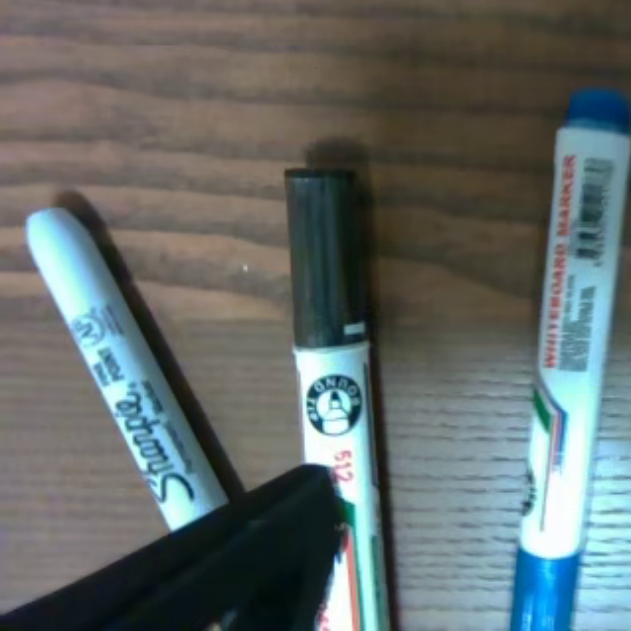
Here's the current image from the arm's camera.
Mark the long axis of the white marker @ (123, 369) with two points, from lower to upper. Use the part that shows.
(199, 517) and (40, 210)
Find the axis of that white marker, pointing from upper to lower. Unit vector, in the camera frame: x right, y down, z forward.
[0.41, 0.91, -0.09]
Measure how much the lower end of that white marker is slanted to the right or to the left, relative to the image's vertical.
To the right by 27 degrees.
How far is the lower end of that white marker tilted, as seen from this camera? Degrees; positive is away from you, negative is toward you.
-7
